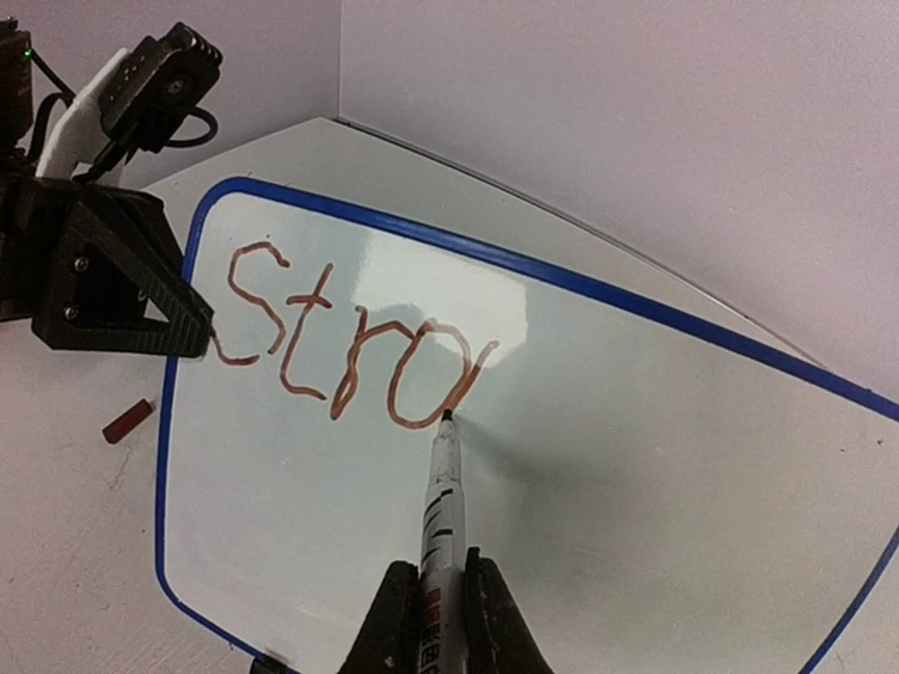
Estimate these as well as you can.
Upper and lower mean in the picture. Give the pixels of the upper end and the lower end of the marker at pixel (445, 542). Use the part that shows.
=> (447, 410) and (442, 673)
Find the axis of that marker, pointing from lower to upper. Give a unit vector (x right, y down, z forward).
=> x=0.00, y=-0.35, z=0.94
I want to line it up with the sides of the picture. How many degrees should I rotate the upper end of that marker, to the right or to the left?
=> Turn it left by 1°
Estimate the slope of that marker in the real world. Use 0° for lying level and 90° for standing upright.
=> 24°
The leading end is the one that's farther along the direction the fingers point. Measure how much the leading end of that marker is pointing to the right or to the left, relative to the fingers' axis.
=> Right by 1°
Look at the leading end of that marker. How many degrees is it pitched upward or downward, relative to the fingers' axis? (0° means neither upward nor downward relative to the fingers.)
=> Down by 6°
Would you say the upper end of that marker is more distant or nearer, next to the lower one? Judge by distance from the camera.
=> More distant
